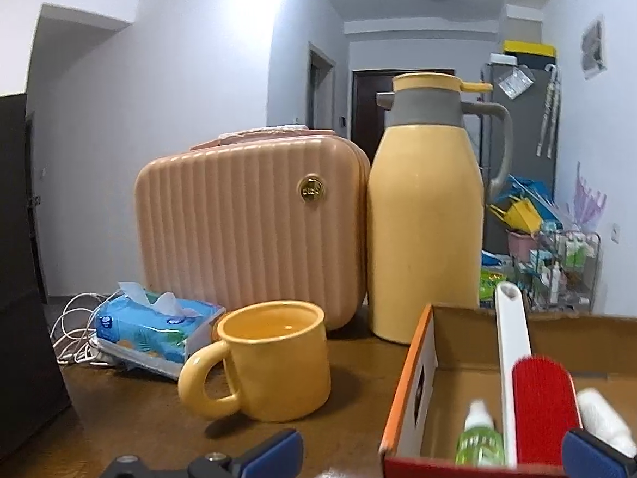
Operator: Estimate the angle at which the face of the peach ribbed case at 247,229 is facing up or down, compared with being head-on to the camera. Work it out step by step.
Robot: Normal (right, down, forward): (-0.25, 0.17, -0.95)
Result: 10° down
